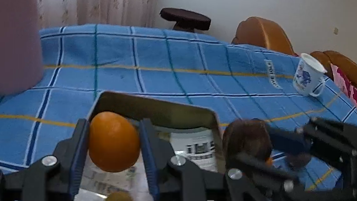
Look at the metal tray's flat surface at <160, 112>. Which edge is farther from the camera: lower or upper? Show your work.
Normal (right, down, forward): (0.03, 0.62, -0.78)
Result: Lower.
